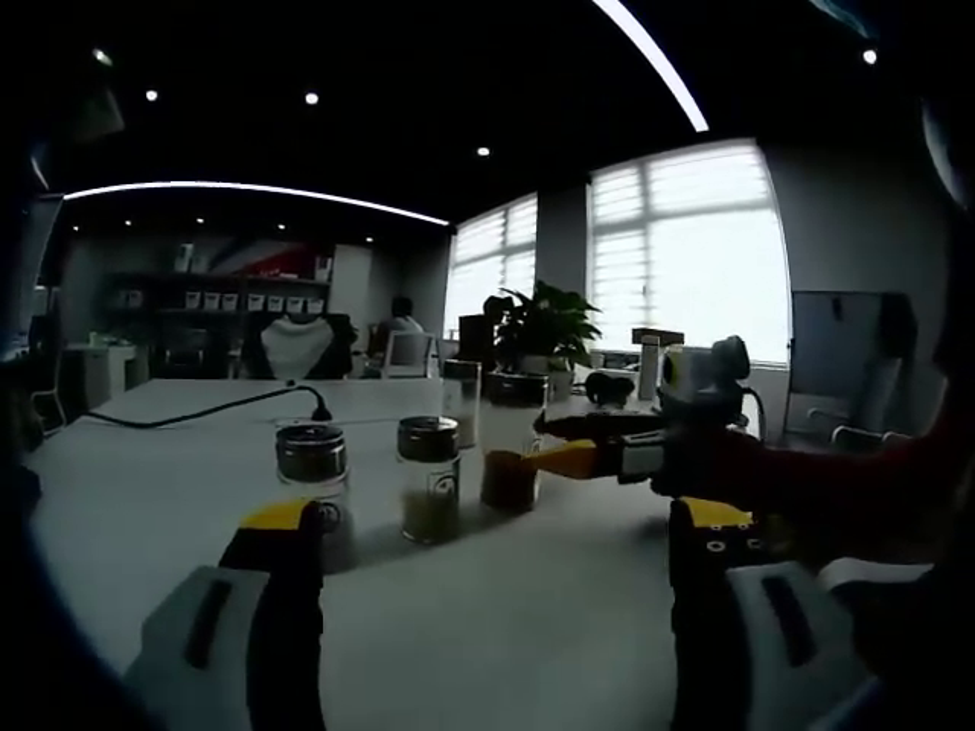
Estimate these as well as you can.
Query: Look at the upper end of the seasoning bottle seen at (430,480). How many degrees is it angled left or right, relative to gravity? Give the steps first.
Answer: Ends: upper (428,416); lower (434,543)
Axis, lower to upper (right, down, forward): (0.02, -1.00, -0.02)
Up: (0.05, -1.00, -0.06)
Result: 2° left
